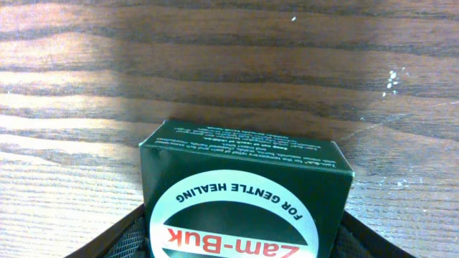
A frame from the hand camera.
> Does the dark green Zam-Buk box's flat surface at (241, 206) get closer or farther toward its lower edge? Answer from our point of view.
farther
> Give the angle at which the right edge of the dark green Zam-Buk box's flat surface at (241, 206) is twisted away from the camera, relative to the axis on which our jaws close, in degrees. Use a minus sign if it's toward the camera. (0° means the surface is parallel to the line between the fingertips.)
-4
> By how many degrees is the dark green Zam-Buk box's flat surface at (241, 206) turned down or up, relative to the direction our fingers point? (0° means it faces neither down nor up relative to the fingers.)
11 degrees up
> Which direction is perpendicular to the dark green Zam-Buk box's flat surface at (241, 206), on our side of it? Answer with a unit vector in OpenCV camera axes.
[-0.09, 0.25, -0.96]
